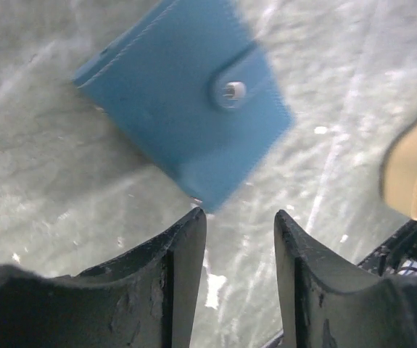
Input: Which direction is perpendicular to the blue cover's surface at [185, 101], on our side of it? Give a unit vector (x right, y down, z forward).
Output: [0.51, 0.37, -0.78]
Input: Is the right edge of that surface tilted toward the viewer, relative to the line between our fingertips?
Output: No.
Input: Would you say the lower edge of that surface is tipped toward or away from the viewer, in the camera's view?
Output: Away.
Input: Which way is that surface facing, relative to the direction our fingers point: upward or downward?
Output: Up.
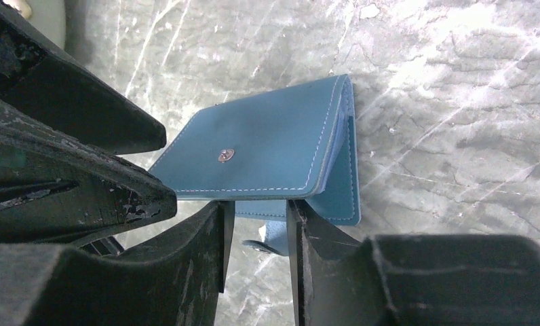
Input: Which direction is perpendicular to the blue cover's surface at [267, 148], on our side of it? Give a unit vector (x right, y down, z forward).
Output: [-0.42, -0.69, -0.59]
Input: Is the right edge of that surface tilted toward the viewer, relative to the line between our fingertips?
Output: Yes.
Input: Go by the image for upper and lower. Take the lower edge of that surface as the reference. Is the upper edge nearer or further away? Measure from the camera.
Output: Further away.
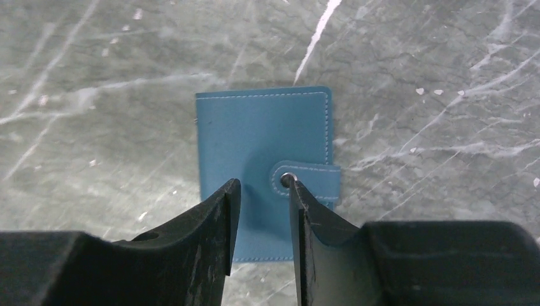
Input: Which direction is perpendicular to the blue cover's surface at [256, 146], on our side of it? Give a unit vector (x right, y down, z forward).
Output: [-0.07, 0.15, -0.99]
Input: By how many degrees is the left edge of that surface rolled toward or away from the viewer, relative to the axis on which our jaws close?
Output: Away by 3 degrees.
